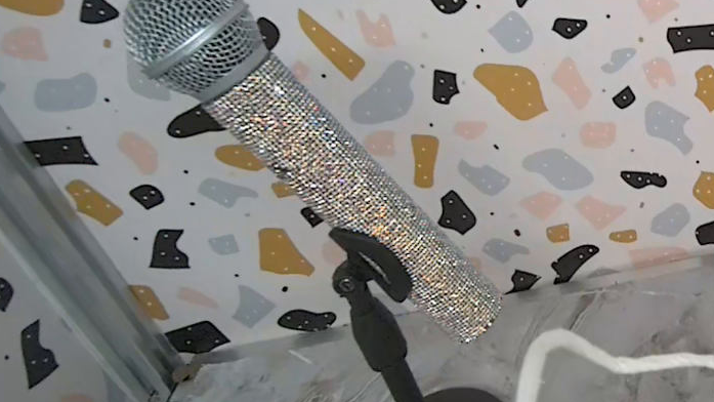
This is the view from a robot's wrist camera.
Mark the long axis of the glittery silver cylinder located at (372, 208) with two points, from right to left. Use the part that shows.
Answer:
(492, 321) and (235, 78)
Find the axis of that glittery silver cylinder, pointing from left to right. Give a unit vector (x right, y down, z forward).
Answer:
x=0.69, y=0.67, z=0.27
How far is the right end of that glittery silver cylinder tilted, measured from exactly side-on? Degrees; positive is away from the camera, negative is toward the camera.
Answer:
18
